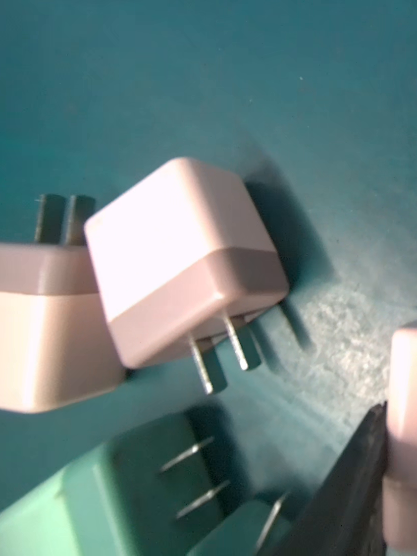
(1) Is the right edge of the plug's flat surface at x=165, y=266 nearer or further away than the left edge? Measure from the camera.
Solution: Nearer.
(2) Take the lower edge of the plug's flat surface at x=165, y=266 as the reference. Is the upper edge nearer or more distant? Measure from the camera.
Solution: More distant.
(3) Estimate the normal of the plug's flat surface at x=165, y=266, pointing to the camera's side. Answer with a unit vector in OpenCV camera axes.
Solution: (-0.67, -0.08, -0.74)
